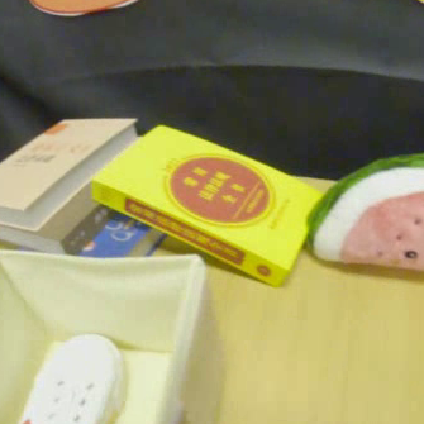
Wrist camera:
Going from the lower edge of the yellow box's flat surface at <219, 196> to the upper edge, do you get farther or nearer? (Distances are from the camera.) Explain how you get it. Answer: Normal (right, down, forward): [0.20, -0.65, -0.74]
Result: Farther
